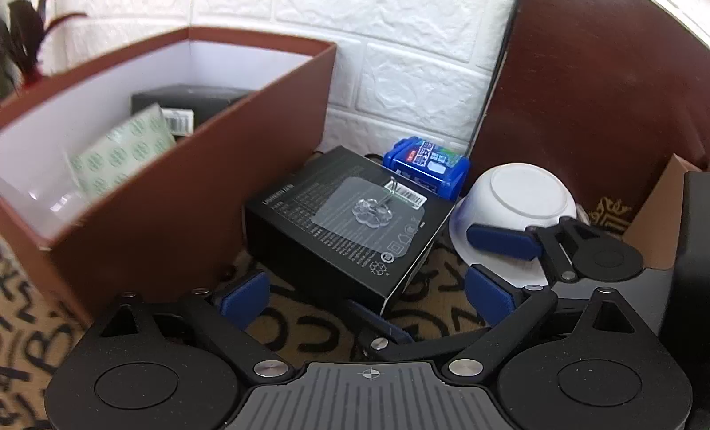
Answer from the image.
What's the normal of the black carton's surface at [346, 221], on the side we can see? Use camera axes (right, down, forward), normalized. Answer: (0.14, -0.69, -0.70)
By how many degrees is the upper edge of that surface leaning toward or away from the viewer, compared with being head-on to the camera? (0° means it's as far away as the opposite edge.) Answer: 43 degrees away.
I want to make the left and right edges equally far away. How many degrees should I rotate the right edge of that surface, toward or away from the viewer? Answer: Turn it 10 degrees toward the viewer.
